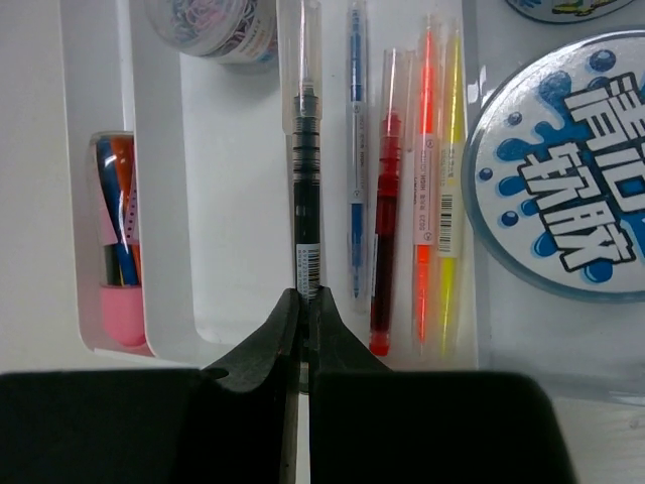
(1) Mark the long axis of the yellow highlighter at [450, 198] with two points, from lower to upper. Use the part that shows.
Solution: [446, 360] and [453, 22]
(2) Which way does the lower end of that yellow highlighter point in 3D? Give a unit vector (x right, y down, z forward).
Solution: (-0.01, 1.00, 0.05)
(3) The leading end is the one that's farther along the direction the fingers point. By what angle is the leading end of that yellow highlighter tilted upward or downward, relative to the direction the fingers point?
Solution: 43 deg up
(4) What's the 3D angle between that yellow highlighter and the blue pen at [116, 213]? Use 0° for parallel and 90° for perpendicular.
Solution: 9 deg
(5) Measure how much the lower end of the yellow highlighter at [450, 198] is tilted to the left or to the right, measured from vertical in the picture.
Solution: 1 deg left
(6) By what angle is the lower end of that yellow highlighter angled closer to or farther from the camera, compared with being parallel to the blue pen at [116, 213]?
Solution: 6 deg closer
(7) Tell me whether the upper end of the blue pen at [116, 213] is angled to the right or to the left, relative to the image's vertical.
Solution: Left
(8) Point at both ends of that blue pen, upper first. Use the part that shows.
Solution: [101, 137] and [130, 286]
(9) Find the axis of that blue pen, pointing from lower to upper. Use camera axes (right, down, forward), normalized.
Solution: (-0.14, -0.98, -0.11)
